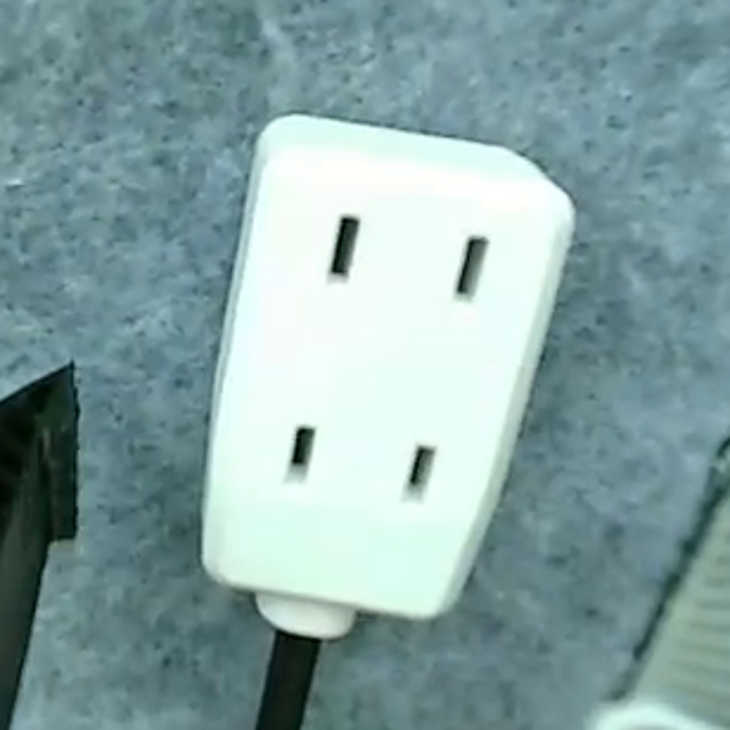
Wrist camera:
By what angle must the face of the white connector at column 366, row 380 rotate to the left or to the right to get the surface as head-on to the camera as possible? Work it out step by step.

Normal (right, down, forward): [0.11, 0.36, -0.93]
Result: Turn it to the left by 7°

